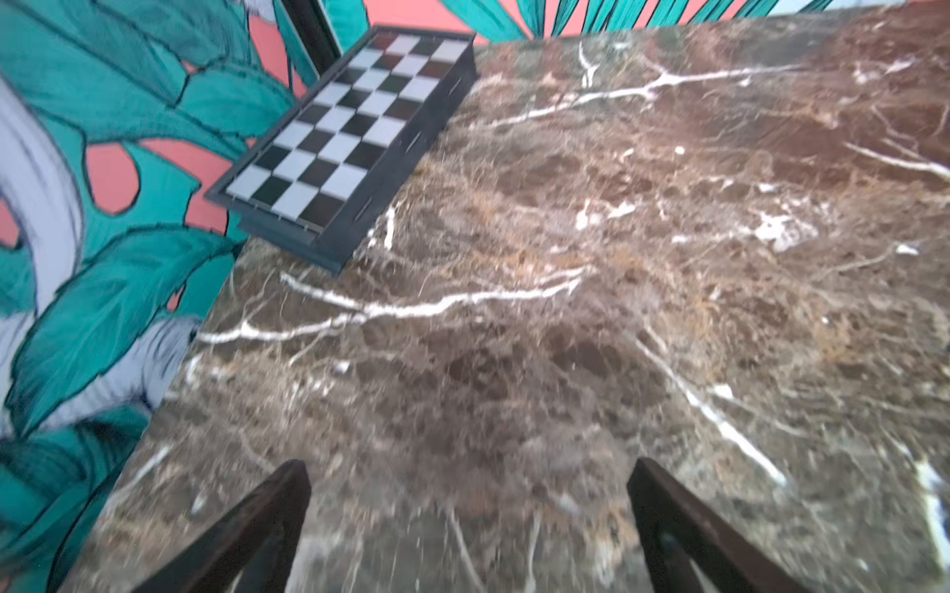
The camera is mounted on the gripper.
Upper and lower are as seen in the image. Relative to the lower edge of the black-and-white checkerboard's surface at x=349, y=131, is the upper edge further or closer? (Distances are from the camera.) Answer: further
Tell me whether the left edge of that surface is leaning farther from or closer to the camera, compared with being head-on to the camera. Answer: farther
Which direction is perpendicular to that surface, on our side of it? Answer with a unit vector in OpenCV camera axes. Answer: x=-0.14, y=-0.46, z=-0.88
